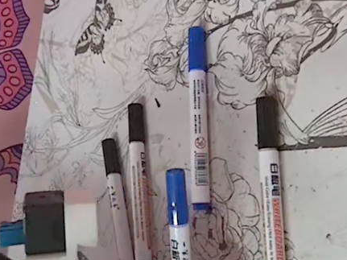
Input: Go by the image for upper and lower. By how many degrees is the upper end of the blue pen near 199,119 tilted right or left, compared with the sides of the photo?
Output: left by 2 degrees
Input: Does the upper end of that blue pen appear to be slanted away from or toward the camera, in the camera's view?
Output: away
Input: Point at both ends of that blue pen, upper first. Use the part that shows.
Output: 196,26 and 202,211
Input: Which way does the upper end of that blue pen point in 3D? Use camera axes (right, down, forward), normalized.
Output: x=-0.03, y=-0.99, z=0.16
